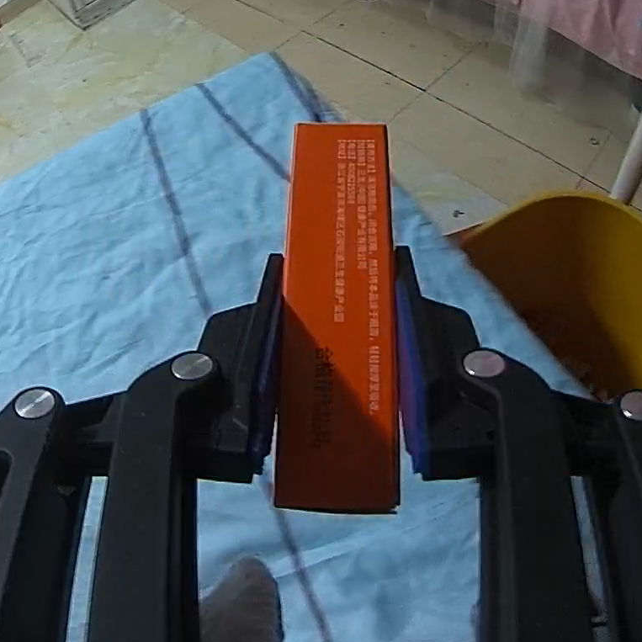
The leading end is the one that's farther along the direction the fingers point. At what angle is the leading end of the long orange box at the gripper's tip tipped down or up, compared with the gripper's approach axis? 39° up
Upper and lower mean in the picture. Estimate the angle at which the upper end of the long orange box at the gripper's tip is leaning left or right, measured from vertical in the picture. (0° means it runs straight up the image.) 0°
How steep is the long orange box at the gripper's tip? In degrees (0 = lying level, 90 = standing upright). 8°
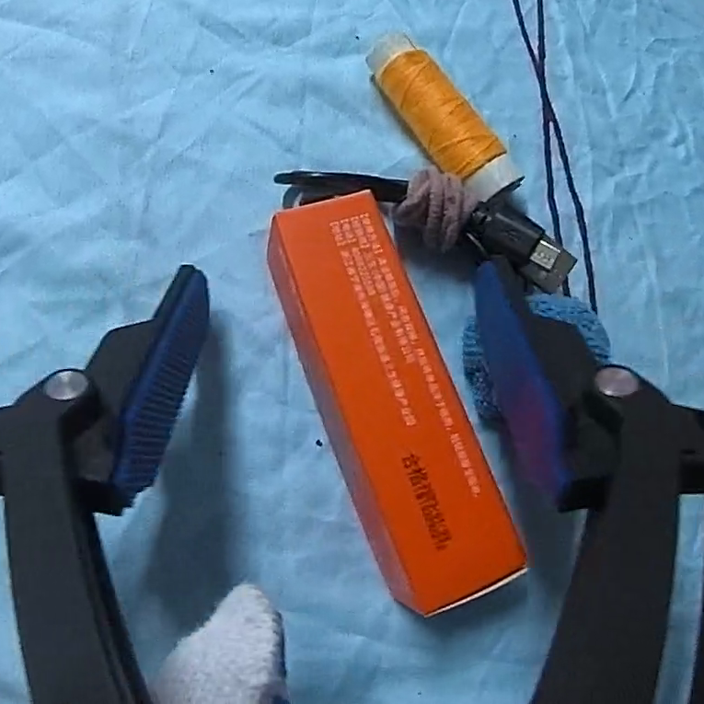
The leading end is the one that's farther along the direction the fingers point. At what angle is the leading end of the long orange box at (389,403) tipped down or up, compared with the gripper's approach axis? 43° up
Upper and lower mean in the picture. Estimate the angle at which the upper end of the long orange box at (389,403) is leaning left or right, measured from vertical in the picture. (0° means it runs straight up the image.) 22° left
